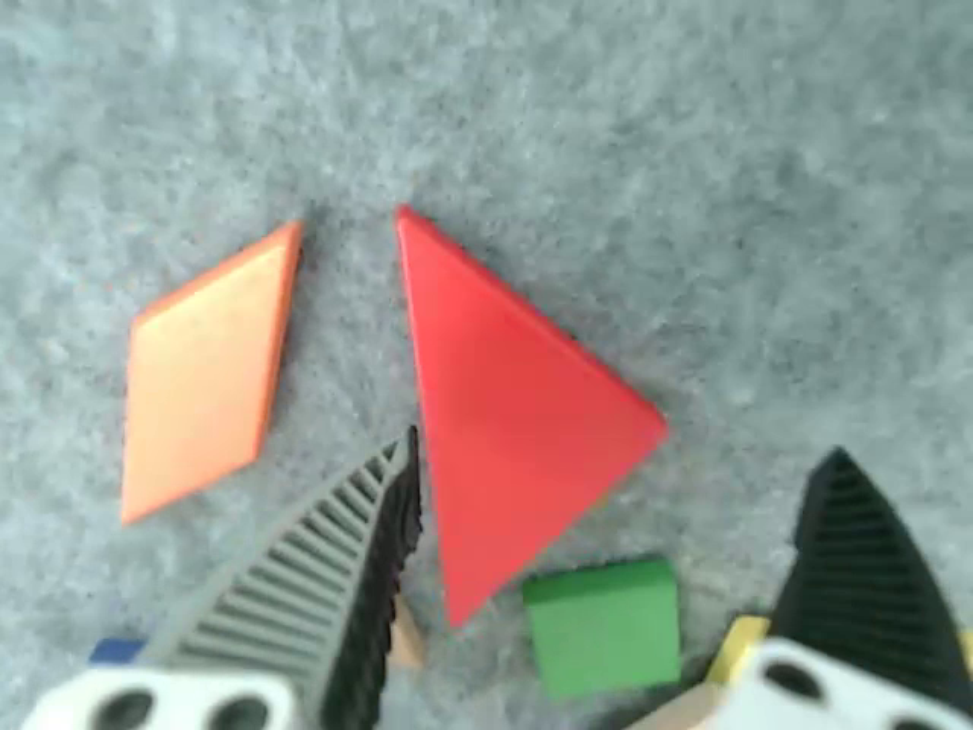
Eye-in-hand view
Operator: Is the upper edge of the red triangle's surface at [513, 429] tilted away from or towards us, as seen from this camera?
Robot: Towards.
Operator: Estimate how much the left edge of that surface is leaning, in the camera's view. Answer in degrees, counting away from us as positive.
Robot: -6
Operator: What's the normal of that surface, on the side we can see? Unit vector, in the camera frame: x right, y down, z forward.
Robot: x=0.05, y=0.47, z=-0.88
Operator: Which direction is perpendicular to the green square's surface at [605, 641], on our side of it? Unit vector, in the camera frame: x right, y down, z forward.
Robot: x=0.05, y=0.45, z=-0.89
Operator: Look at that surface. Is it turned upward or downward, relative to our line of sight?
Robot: Down.
